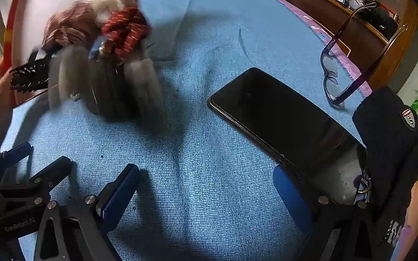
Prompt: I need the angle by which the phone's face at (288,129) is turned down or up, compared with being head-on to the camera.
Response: 32 degrees up

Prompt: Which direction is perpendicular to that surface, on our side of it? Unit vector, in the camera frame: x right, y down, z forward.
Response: (-0.02, -0.49, -0.87)

